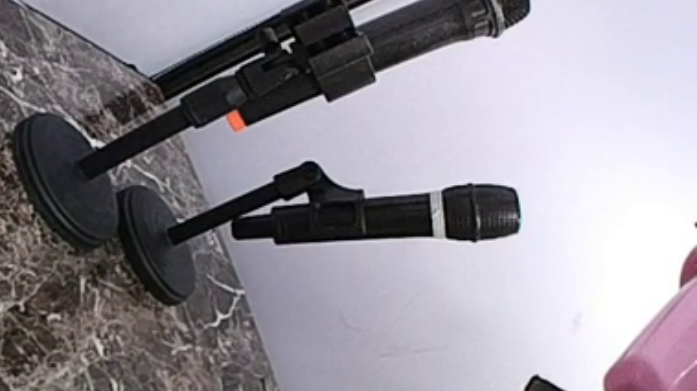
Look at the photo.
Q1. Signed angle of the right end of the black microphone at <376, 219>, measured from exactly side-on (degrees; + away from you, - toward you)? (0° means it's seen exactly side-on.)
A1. -4

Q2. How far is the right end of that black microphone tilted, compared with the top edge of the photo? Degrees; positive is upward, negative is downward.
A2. 4

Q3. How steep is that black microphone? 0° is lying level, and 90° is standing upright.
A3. 72 degrees

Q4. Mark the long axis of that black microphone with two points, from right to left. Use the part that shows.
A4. <520, 210> and <232, 231>

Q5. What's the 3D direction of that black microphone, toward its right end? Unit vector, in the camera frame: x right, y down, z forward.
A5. x=0.99, y=-0.10, z=-0.11

